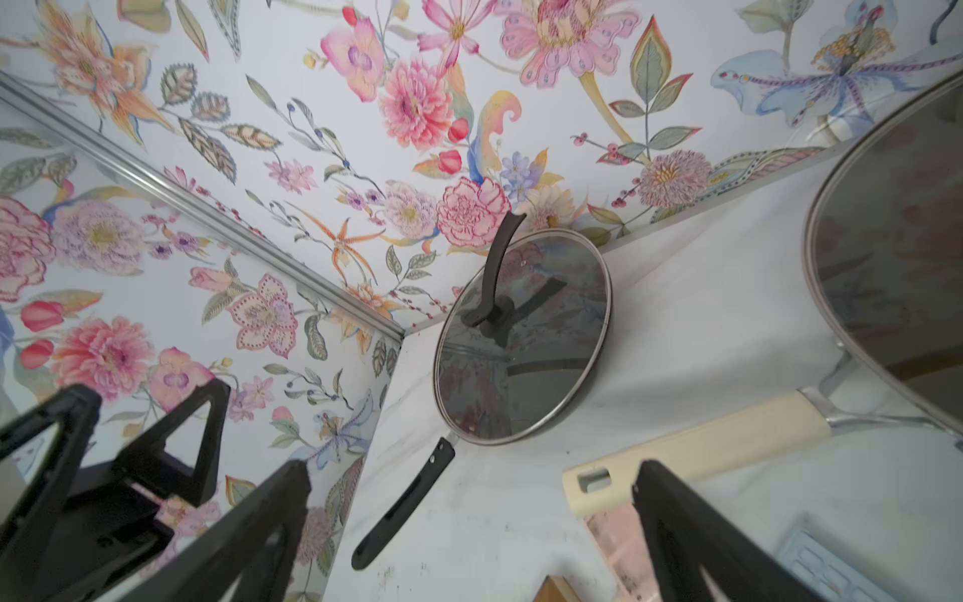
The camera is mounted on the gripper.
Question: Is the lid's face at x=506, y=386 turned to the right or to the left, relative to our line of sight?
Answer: left

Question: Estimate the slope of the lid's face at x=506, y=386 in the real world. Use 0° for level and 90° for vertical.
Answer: 4 deg

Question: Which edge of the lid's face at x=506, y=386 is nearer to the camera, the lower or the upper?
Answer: lower

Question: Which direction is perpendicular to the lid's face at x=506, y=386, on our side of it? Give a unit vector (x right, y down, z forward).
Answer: x=-0.66, y=-0.57, z=-0.50

